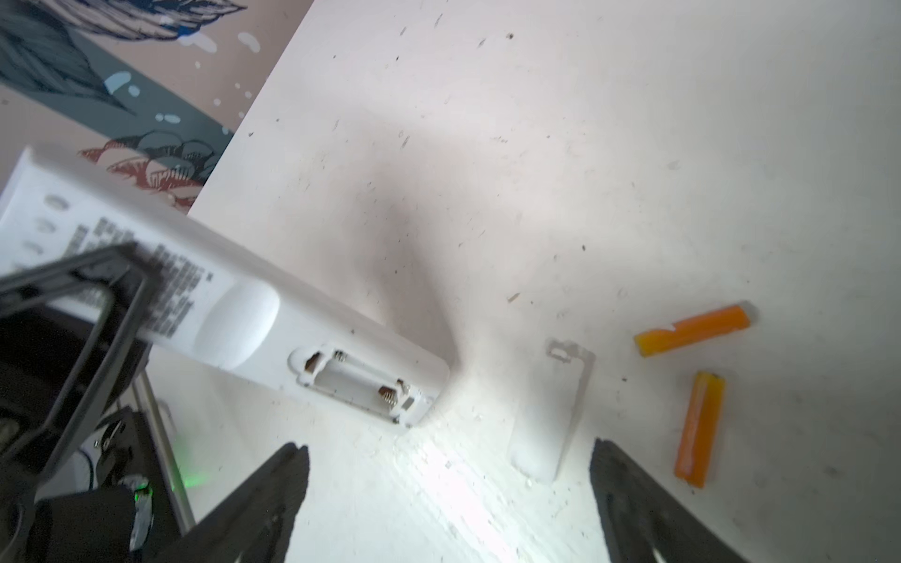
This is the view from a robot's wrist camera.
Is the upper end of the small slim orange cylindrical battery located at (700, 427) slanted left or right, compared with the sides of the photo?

right

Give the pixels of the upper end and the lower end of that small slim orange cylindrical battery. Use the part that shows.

(711, 373) and (689, 484)

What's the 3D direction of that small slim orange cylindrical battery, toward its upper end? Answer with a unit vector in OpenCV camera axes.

(0.32, -0.94, 0.12)

